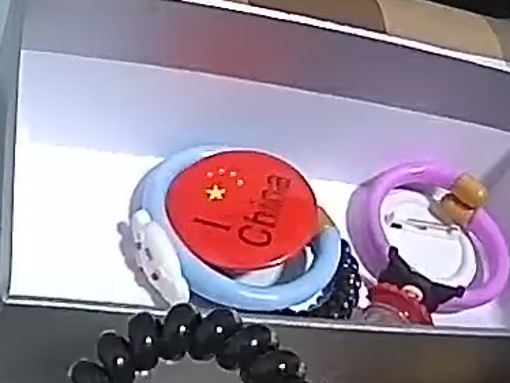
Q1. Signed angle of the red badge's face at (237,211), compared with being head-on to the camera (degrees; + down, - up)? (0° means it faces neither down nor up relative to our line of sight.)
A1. -37

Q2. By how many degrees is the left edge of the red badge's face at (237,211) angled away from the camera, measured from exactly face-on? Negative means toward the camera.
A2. -4

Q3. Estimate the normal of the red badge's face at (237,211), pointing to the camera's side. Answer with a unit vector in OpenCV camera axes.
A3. (0.07, -0.62, -0.78)

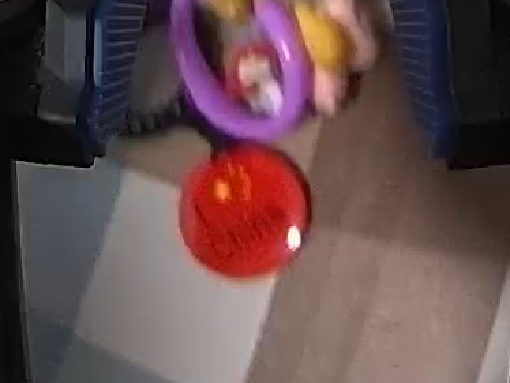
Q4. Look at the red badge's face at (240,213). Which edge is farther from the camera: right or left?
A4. left

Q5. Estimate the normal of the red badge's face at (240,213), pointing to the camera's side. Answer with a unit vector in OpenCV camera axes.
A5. (-0.52, -0.04, -0.85)

